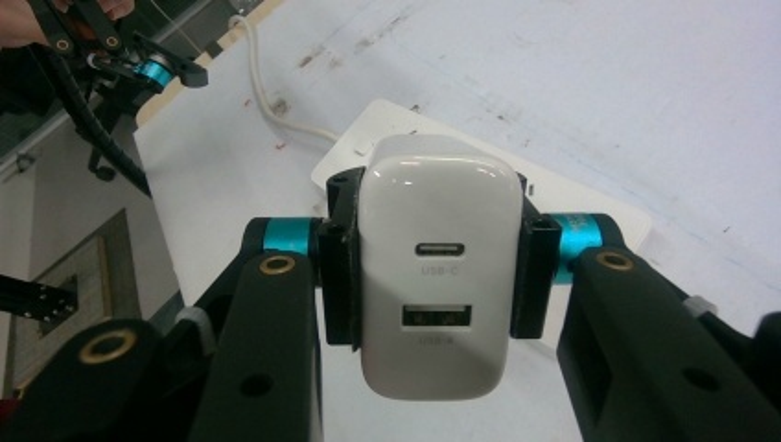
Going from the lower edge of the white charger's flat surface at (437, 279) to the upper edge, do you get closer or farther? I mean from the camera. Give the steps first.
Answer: Normal (right, down, forward): (-0.02, 0.24, -0.97)
Result: Closer.
